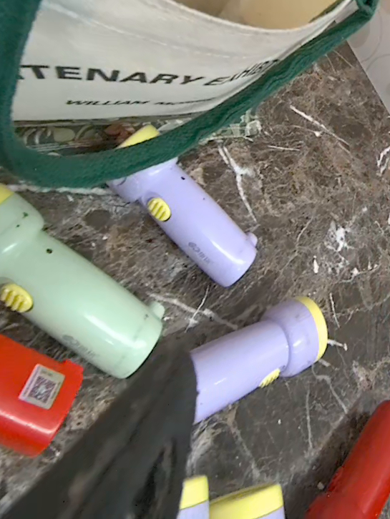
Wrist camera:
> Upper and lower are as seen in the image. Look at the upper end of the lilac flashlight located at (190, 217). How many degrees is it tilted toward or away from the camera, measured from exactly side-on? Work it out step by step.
Ends: upper (134, 160); lower (244, 273)
Axis, lower to upper (right, down, forward): [-0.71, -0.68, -0.16]
Result: toward by 6 degrees
